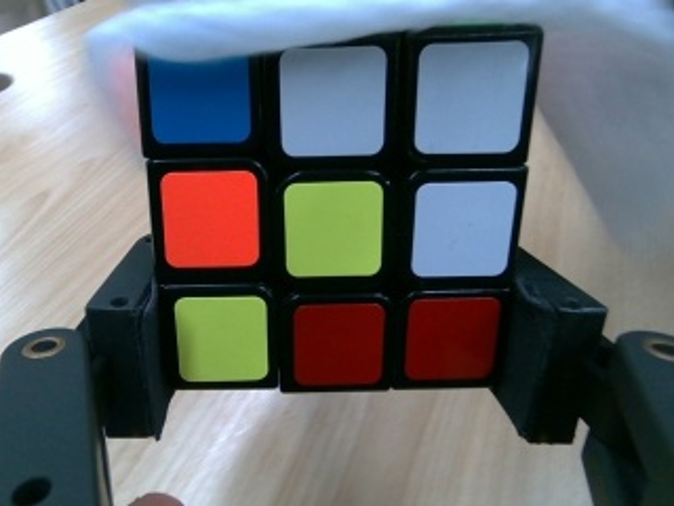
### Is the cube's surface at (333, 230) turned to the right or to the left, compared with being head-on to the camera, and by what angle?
to the right by 6°

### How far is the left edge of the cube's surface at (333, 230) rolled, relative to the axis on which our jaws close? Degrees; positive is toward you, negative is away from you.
-1

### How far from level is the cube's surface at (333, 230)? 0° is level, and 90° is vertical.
63°

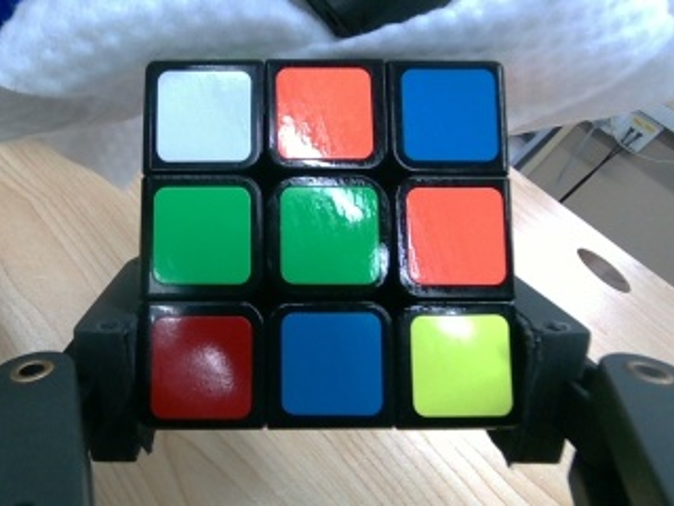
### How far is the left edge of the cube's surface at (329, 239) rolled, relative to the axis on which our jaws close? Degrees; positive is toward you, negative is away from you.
-2

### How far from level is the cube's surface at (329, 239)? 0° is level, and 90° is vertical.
54°

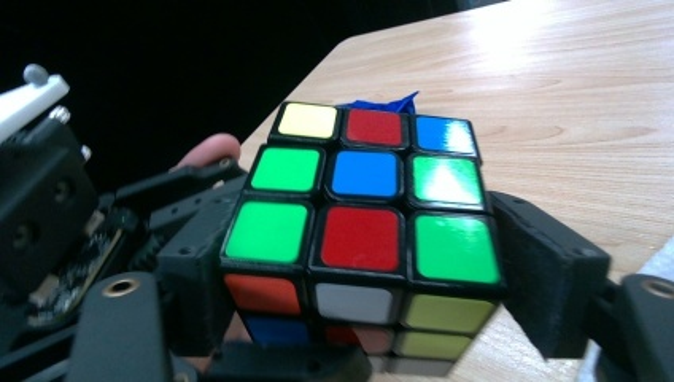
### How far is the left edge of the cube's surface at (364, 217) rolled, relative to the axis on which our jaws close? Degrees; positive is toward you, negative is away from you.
1

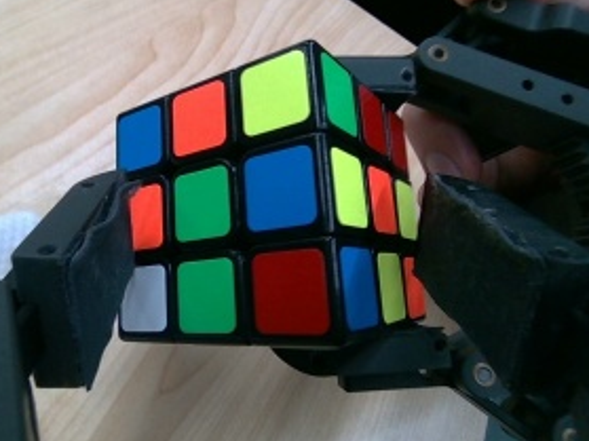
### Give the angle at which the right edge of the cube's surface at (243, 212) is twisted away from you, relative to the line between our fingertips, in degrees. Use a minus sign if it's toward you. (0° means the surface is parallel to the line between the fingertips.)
-34

